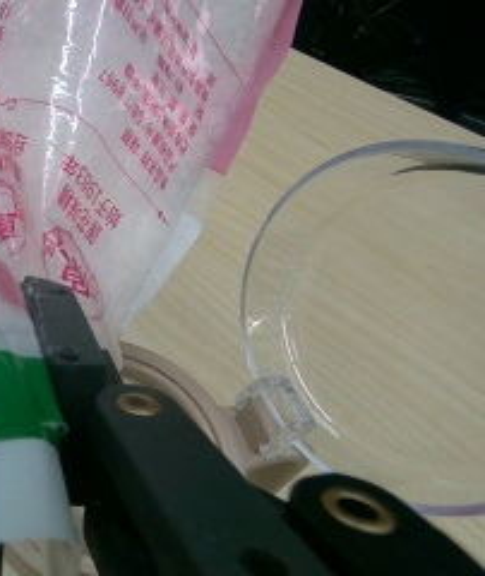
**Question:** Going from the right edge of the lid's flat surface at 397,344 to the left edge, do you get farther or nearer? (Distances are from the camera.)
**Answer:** Nearer

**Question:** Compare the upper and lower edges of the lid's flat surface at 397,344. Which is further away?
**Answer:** Upper

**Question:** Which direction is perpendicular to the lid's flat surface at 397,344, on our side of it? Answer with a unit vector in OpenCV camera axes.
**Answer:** x=0.34, y=-0.64, z=-0.69

